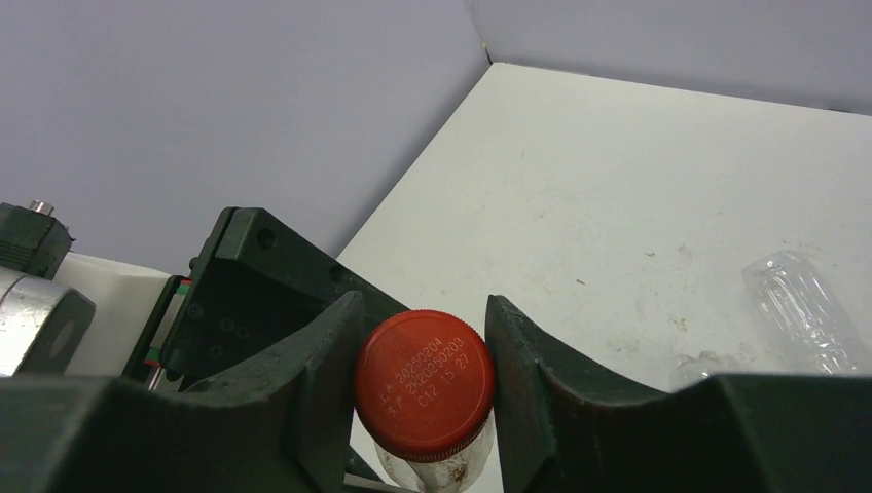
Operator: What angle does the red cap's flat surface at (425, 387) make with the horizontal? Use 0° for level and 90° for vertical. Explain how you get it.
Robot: Normal (right, down, forward): x=-0.03, y=-0.50, z=-0.86
Up: x=-0.40, y=-0.51, z=-0.76
Result: 22 degrees
